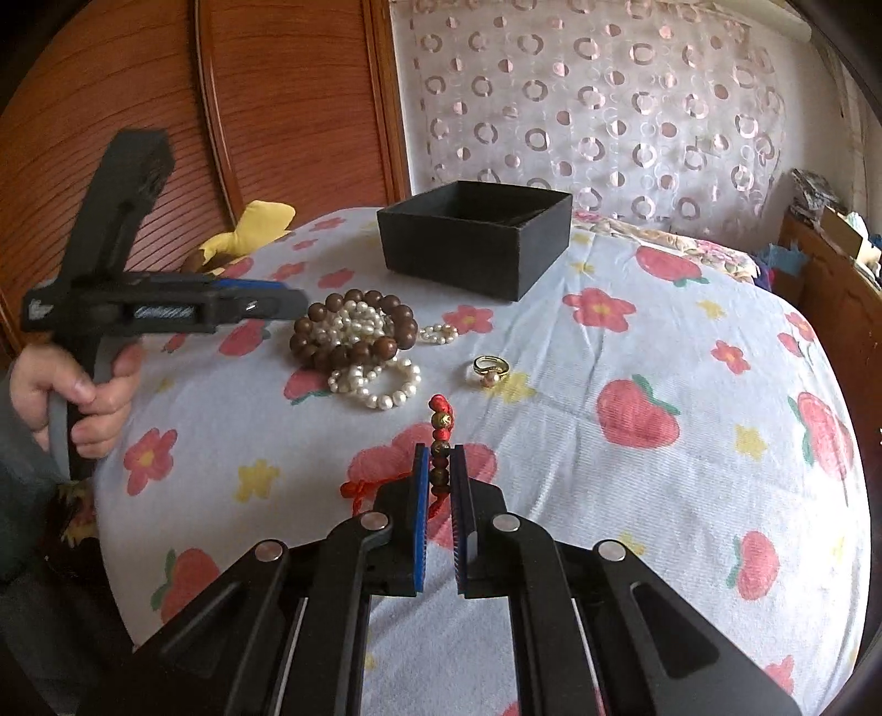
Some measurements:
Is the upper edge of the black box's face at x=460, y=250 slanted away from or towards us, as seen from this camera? Towards us
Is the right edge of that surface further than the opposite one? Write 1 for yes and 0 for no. 0
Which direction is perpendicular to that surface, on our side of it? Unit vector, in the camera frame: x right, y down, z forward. x=-0.57, y=0.58, z=-0.58
